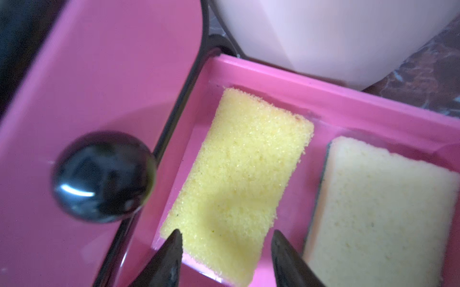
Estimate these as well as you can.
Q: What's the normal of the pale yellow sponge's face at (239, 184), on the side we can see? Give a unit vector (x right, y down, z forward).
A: [-0.01, -0.11, -0.99]
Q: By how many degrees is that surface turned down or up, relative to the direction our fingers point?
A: 32 deg up
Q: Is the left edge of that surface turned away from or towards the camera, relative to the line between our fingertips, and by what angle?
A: 2 deg away
